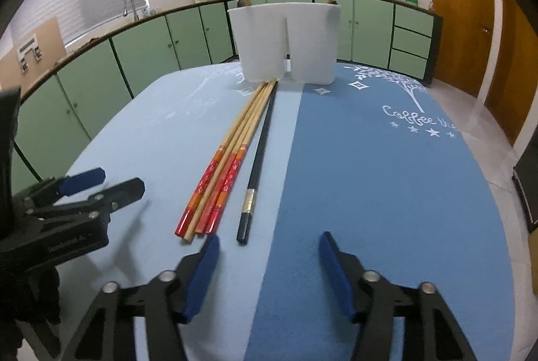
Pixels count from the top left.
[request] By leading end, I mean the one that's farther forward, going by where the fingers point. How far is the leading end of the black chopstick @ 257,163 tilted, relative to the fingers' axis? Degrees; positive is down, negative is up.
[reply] -36
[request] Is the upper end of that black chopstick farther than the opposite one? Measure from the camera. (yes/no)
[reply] yes
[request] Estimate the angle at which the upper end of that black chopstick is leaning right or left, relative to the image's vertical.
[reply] right by 12°
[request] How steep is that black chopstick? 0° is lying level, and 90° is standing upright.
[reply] 1°
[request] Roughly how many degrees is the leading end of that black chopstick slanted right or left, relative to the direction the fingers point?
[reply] right by 8°
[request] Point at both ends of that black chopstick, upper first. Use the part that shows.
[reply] 276,82 and 241,245
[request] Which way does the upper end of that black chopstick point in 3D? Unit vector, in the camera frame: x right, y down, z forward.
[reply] (0.11, -0.76, 0.64)
